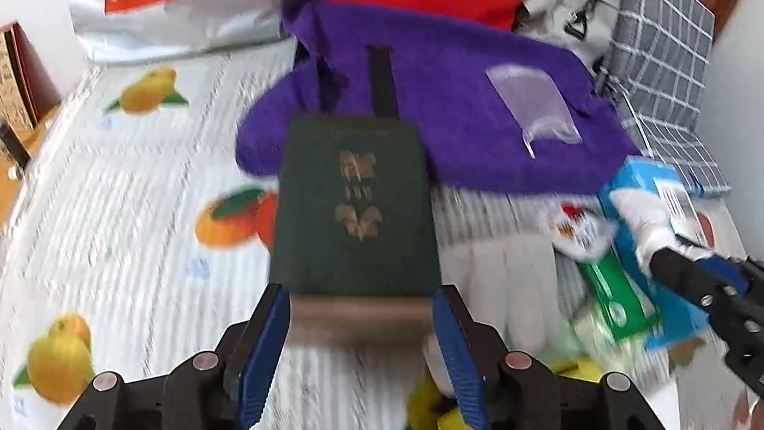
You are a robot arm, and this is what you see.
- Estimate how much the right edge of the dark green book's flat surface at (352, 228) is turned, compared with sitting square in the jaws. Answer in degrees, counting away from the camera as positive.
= 6
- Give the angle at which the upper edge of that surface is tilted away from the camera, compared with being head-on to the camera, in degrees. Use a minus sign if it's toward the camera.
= 28
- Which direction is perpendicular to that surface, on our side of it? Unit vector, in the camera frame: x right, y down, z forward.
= (0.17, -0.50, -0.85)
